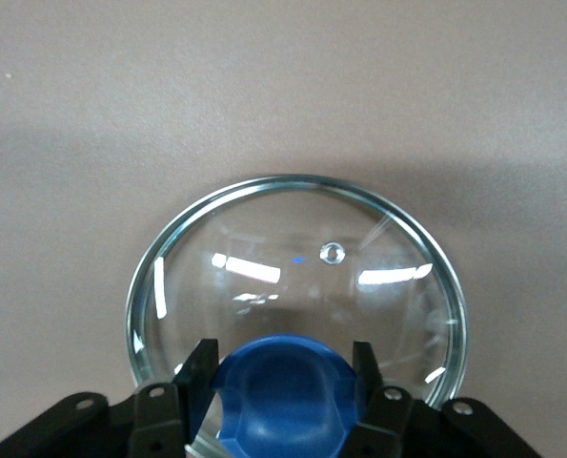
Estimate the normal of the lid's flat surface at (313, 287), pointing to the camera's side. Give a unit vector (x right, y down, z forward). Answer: x=-0.09, y=0.15, z=-0.98
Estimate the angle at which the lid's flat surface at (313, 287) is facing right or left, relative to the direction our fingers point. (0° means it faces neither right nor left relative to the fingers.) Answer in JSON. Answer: {"direction": "left", "degrees": 1}
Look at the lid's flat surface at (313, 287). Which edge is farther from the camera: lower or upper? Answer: Lower.
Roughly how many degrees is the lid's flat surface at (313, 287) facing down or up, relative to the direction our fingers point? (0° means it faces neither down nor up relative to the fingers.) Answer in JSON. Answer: {"direction": "down", "degrees": 4}
